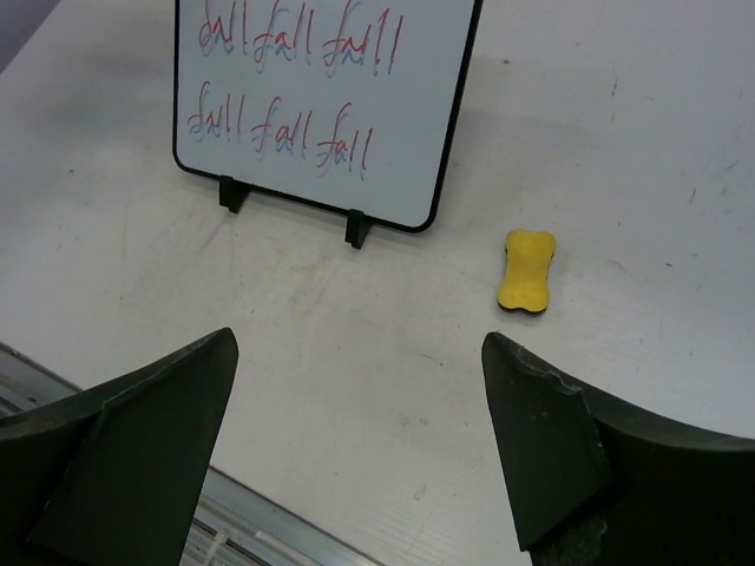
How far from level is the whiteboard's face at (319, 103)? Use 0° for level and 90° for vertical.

38 degrees.

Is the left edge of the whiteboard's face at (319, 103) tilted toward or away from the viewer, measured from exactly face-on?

Away.

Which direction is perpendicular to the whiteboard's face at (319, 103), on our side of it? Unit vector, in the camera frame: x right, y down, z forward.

[-0.40, 0.25, -0.88]

